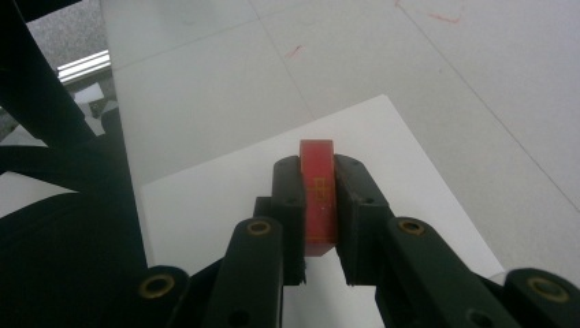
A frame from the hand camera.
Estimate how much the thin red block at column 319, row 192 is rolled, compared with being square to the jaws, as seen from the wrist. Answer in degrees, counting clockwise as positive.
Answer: -1
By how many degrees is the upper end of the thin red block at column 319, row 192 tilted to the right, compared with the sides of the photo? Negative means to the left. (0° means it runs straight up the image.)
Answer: -3
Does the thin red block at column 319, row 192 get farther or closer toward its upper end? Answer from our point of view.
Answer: farther
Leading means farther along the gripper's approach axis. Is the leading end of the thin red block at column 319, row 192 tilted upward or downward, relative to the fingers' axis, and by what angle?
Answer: 46 degrees upward
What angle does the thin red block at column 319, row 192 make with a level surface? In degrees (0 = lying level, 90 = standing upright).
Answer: 2 degrees
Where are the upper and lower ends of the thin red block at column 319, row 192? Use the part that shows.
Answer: column 316, row 139 and column 322, row 248
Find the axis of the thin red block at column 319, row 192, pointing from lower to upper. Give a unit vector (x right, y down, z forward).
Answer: [-0.01, -0.90, 0.44]
